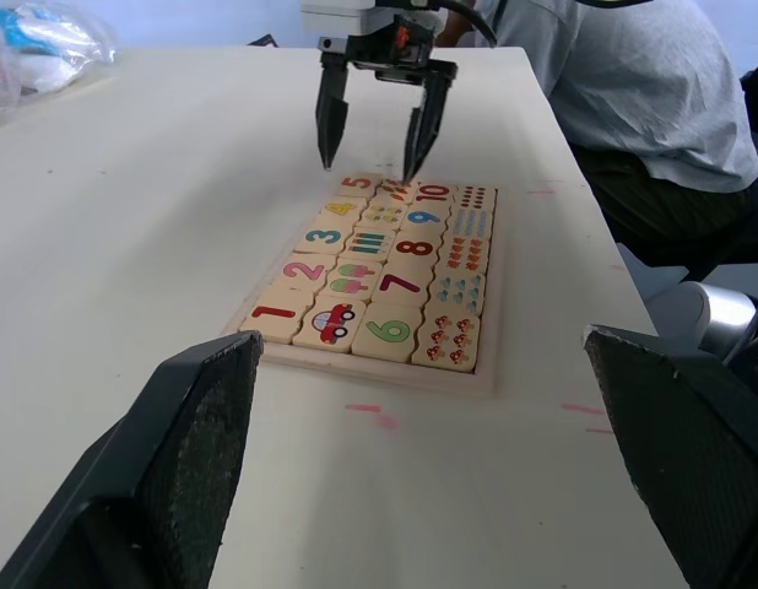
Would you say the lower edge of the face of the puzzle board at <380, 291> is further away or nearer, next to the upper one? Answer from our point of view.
nearer

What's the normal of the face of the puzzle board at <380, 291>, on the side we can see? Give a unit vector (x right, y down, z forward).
[-0.03, -0.79, -0.61]

